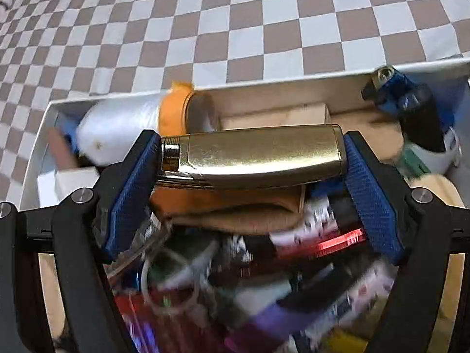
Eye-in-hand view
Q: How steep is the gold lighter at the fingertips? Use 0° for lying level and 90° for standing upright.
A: 15°.
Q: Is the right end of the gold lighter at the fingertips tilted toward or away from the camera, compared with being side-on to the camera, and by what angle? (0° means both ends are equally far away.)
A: 0°.
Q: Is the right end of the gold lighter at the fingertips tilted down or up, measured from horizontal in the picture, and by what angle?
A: 4° up.
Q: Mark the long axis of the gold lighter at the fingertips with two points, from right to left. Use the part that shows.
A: (345,149) and (156,163)
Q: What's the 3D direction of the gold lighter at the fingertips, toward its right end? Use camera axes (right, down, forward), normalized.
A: x=1.00, y=-0.07, z=-0.06
